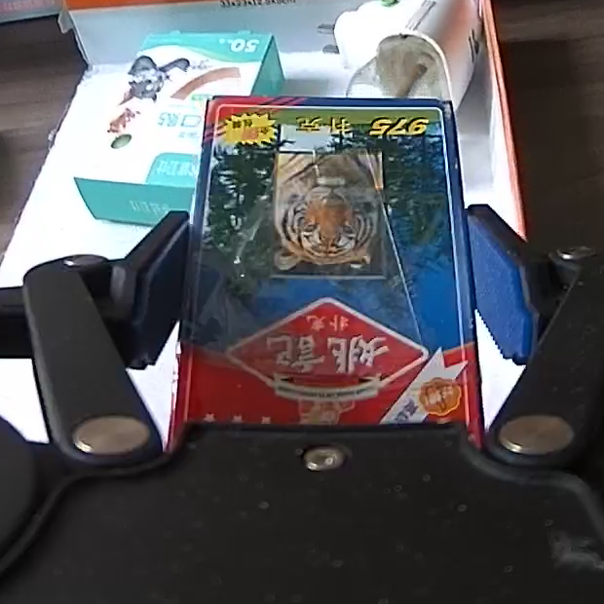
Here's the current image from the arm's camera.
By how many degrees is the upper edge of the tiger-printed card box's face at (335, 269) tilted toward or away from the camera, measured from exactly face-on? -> Away from the camera by 24°
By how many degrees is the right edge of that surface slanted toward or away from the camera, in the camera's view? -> Away from the camera by 2°
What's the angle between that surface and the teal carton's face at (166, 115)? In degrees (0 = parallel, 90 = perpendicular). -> 14°
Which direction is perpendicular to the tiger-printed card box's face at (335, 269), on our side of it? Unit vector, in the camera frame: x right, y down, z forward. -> (-0.01, -0.36, -0.93)
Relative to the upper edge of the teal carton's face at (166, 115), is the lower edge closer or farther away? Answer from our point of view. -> Closer
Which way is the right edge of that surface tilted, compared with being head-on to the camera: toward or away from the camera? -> Toward the camera
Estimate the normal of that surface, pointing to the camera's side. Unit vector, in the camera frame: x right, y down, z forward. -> (-0.17, -0.50, -0.85)
